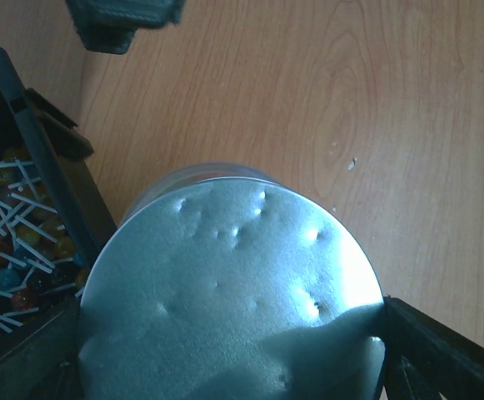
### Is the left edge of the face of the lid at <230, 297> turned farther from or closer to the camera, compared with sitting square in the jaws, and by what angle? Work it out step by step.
Normal (right, down, forward): x=0.02, y=-0.15, z=-0.99
Line between the fingertips: x=1.00, y=0.00, z=0.03
Result: 0 degrees

